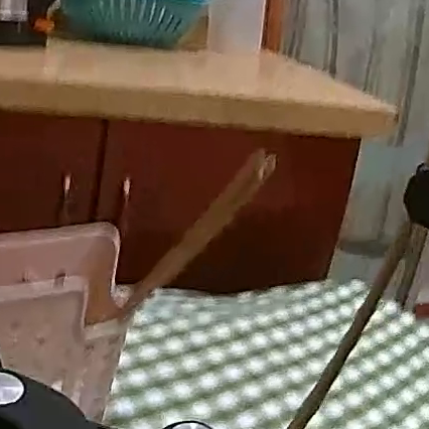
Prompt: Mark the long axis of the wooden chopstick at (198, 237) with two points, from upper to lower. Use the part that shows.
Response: (272, 154) and (119, 315)

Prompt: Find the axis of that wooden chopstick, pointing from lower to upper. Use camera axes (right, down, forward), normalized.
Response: x=0.65, y=-0.67, z=-0.35

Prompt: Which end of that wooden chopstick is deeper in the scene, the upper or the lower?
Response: lower

